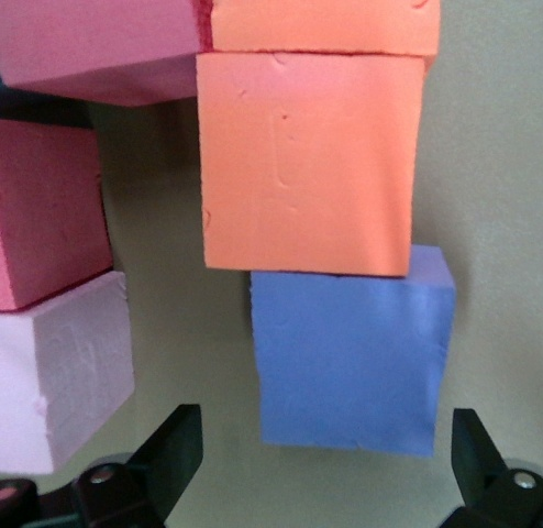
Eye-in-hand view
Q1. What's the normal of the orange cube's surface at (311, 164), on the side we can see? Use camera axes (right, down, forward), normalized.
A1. x=-0.23, y=0.22, z=-0.95

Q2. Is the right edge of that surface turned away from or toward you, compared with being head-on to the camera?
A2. toward

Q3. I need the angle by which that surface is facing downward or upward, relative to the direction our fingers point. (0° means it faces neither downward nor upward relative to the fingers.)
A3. 8 degrees down

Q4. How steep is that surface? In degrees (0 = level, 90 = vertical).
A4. 2 degrees

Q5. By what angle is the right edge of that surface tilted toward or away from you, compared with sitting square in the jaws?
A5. 3 degrees toward

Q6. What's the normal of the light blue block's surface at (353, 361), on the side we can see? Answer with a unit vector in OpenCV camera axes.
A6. x=-0.24, y=0.27, z=-0.93

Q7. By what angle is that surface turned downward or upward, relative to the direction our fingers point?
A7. 11 degrees down

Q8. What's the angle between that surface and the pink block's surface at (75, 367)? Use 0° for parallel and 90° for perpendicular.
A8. 89 degrees

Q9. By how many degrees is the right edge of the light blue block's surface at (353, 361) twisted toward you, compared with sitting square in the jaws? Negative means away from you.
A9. 4

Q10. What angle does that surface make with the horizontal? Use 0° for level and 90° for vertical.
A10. 2 degrees

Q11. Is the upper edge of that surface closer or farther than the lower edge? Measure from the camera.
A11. closer

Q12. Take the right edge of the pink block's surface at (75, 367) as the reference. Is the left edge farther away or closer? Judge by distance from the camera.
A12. closer

